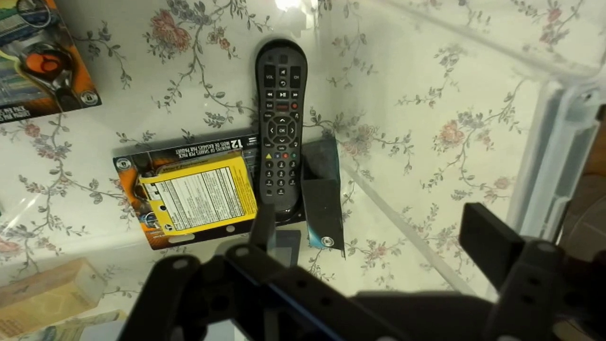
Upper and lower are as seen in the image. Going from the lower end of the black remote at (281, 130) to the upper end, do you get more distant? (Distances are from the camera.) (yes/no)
No
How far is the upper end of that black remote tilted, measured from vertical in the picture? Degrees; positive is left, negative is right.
0
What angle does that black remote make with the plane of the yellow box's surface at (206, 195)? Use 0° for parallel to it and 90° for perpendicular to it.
10°
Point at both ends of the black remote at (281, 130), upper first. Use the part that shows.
(281, 39) and (281, 216)
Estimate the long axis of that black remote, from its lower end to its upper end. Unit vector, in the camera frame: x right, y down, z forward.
x=0.02, y=-0.93, z=-0.37
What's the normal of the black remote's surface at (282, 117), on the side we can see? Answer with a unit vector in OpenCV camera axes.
x=0.24, y=0.37, z=-0.89
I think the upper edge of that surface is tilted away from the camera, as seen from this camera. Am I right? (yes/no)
No
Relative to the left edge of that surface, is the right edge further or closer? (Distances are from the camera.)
Further
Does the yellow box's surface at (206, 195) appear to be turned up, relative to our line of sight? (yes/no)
No
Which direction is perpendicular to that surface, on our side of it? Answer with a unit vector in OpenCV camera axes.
x=0.18, y=0.52, z=-0.83
